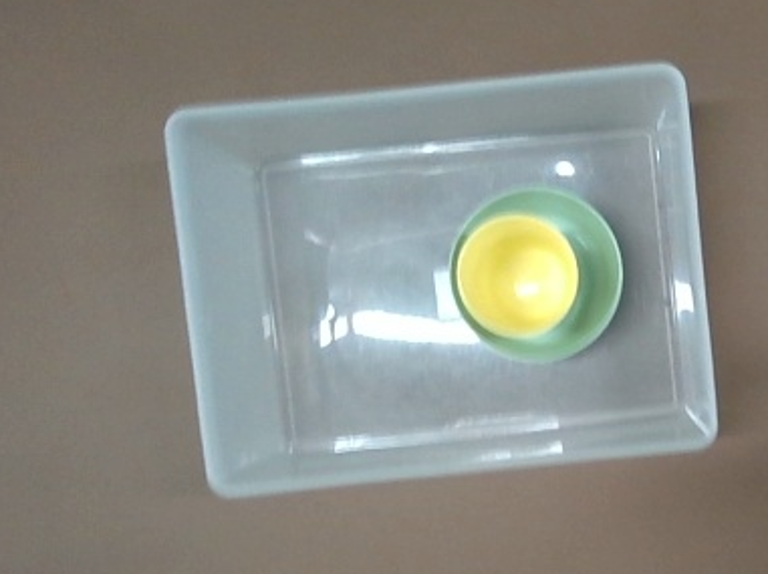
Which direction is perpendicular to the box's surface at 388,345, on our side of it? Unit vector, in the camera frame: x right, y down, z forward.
[-0.26, -0.07, -0.96]
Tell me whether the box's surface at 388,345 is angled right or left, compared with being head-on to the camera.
left
